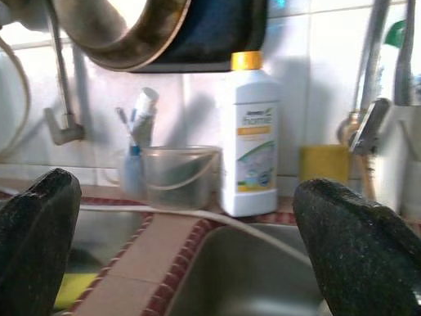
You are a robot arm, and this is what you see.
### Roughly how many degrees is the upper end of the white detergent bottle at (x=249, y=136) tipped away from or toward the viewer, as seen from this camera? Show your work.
Ends: upper (x=249, y=51); lower (x=249, y=217)
Axis, lower to upper (right, down, forward): [-0.04, -0.97, -0.23]
Result: Toward the viewer by 10 deg

